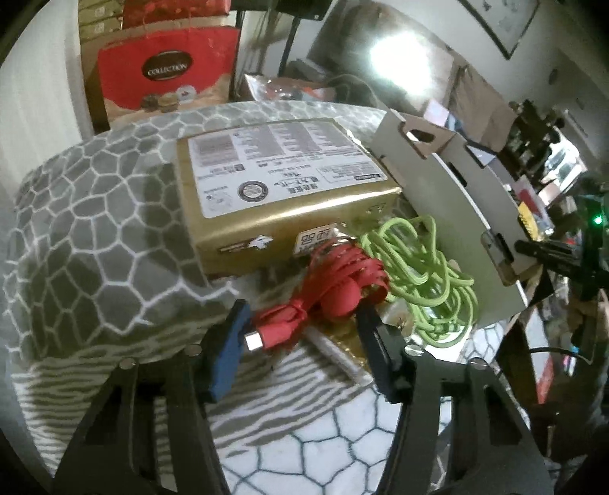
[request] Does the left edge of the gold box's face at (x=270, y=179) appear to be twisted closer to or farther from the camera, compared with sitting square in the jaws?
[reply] Closer.
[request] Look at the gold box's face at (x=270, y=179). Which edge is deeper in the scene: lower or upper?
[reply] Upper.
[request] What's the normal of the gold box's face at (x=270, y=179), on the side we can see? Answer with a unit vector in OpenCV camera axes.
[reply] (0.19, -0.53, -0.83)
